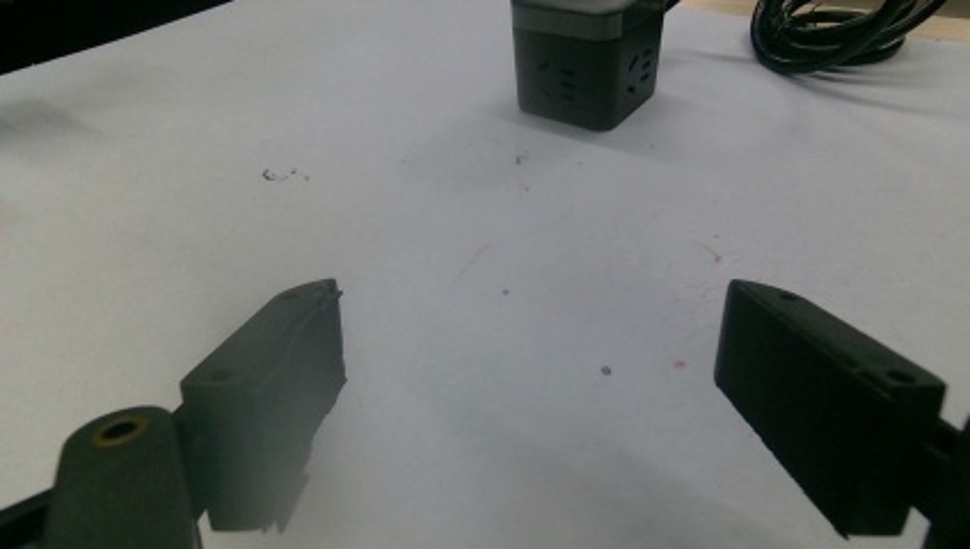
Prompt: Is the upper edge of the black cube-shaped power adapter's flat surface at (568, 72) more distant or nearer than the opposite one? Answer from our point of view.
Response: Nearer.

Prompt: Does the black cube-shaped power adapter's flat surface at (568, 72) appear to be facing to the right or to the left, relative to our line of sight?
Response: Left.

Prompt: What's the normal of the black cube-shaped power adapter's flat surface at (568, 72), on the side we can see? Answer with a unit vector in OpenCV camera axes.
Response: [-0.61, 0.60, -0.52]

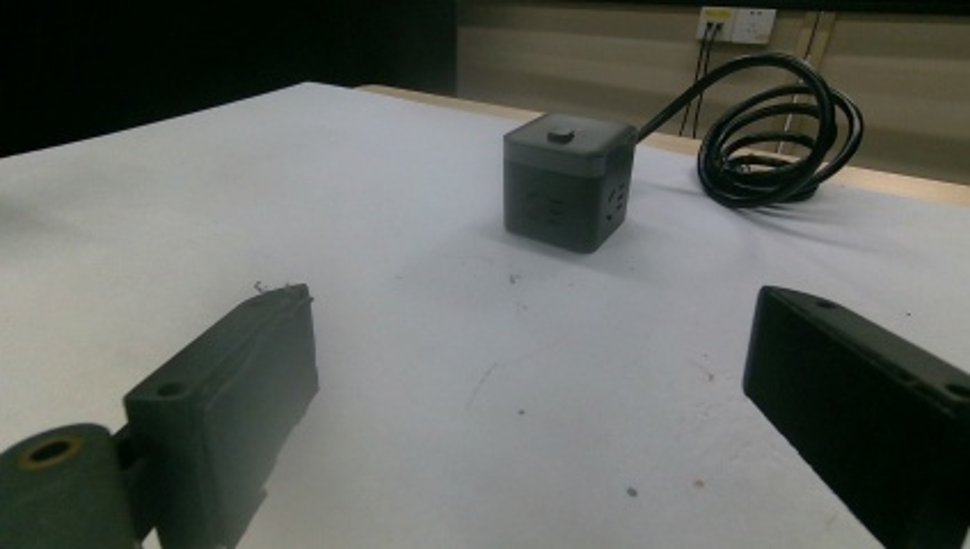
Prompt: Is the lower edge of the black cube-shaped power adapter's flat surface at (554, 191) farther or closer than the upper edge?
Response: Farther.

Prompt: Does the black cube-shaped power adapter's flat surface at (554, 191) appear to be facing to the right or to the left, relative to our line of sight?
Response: Left.

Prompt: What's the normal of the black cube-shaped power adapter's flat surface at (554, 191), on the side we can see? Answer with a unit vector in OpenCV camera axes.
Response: [-0.54, 0.47, -0.70]

